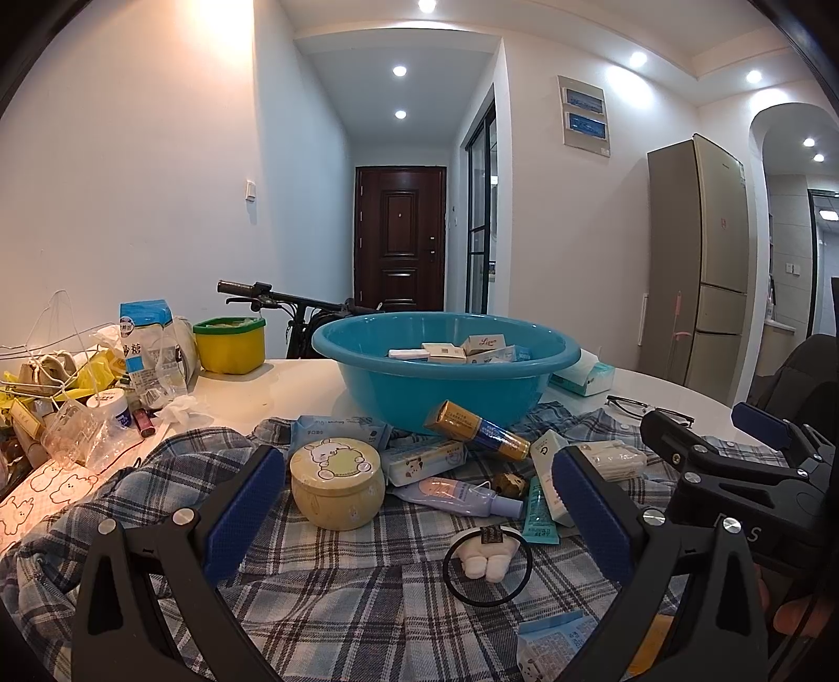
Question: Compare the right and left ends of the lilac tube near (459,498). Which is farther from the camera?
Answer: The left end.

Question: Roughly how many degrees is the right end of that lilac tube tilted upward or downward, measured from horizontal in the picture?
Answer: Downward by 11°.

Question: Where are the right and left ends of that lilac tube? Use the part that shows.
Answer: (524,509) and (394,484)

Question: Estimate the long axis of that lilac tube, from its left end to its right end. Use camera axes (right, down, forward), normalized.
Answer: [0.89, 0.01, -0.45]

